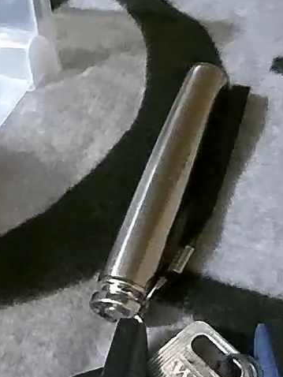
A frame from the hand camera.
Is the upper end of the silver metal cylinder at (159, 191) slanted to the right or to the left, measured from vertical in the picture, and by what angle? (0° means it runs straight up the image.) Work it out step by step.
Ends: upper (210, 63); lower (111, 320)
Result: 21 degrees to the right.
